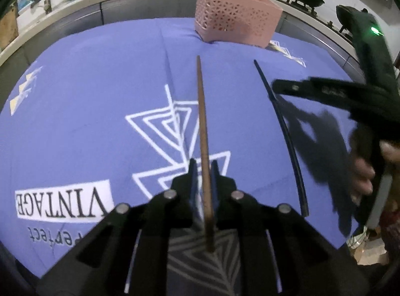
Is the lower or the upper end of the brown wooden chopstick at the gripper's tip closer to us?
The lower end

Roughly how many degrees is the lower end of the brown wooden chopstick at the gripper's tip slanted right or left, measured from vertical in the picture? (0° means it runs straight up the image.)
3 degrees right

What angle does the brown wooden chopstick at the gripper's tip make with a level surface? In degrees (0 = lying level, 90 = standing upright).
3 degrees

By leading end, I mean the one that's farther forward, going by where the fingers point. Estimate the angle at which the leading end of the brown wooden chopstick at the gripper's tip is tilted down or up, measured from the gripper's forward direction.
40 degrees up

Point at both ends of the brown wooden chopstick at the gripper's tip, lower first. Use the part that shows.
(x=210, y=252) and (x=198, y=55)

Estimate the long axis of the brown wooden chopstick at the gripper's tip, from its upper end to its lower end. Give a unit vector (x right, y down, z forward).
x=0.04, y=0.88, z=-0.47

